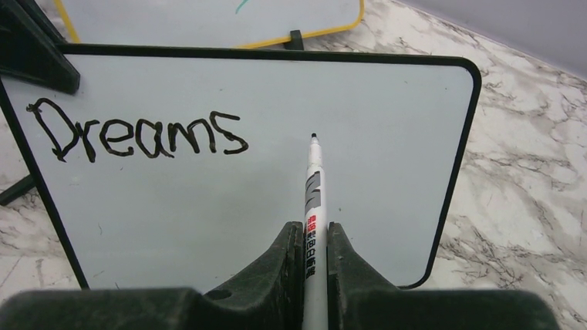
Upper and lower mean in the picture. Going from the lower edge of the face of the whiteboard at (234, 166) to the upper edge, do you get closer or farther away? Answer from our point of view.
closer
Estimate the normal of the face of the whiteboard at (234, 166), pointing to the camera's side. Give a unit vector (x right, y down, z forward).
(0.04, 0.43, -0.90)
